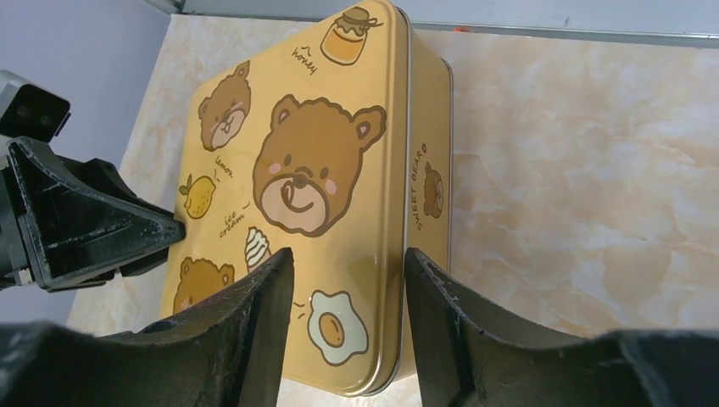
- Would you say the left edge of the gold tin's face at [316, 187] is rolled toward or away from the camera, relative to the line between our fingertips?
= Away
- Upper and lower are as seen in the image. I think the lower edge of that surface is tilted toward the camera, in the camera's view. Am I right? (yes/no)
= Yes
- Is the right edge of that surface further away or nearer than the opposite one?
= Nearer
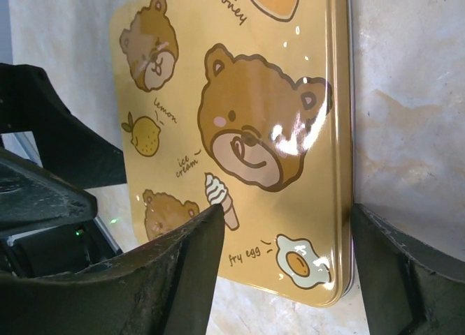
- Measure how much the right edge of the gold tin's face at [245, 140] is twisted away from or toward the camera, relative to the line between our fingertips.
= Toward by 33 degrees
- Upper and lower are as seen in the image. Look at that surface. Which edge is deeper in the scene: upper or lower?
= Lower
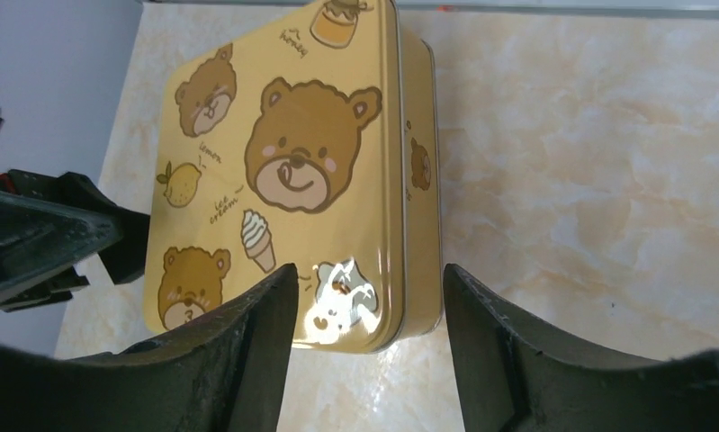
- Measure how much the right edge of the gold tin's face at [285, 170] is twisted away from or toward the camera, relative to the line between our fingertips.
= Toward by 30 degrees
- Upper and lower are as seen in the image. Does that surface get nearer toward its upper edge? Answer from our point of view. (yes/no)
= No
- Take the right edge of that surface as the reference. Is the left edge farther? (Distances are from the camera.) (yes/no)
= Yes
